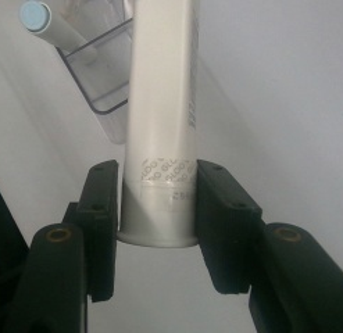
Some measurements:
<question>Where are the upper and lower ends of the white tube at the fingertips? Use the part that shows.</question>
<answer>[163, 0] and [159, 246]</answer>
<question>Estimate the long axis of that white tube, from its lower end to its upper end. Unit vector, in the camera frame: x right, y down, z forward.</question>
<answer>[0.01, -1.00, 0.07]</answer>
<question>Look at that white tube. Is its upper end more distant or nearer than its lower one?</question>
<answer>More distant.</answer>
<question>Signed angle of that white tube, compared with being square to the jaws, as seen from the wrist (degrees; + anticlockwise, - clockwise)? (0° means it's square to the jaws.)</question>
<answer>-1</answer>
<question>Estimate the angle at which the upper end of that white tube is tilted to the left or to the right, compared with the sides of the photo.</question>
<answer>1° to the right.</answer>
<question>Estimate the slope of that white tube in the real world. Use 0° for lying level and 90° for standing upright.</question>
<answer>3°.</answer>
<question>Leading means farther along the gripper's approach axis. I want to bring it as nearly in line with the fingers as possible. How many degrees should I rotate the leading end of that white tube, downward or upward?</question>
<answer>Turn it 68° downward.</answer>
